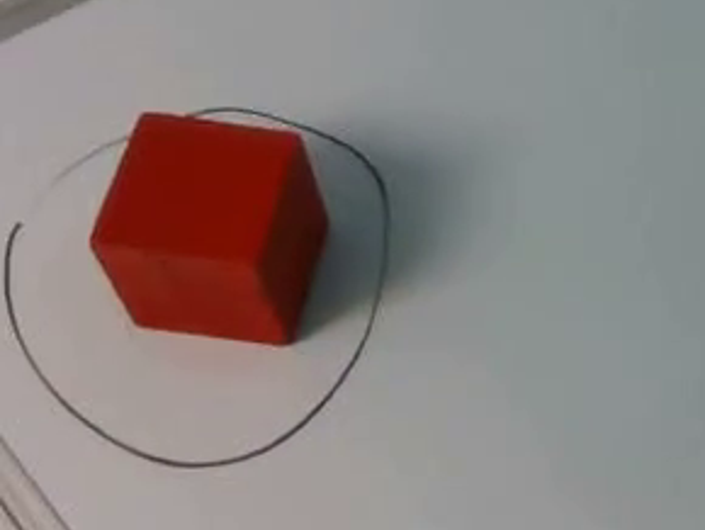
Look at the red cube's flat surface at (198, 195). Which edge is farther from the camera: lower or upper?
Upper
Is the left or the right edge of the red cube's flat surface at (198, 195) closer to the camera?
Right
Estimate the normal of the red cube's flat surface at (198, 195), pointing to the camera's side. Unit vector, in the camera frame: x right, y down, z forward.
(-0.12, -0.51, -0.85)
